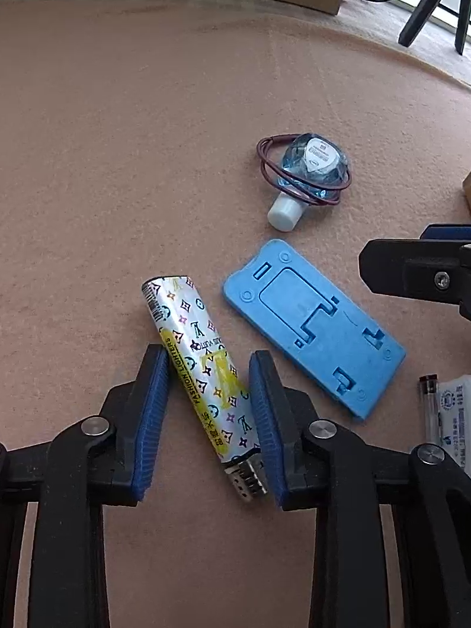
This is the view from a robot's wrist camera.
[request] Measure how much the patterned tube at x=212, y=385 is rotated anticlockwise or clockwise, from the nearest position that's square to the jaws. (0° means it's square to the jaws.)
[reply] 27° anticlockwise.
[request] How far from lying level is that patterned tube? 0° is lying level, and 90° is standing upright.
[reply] 2°.
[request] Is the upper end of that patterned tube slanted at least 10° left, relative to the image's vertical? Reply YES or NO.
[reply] YES
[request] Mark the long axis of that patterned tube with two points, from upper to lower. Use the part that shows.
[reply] x=166, y=272 and x=261, y=495
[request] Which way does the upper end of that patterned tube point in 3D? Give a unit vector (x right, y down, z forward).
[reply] (-0.40, -0.90, 0.15)
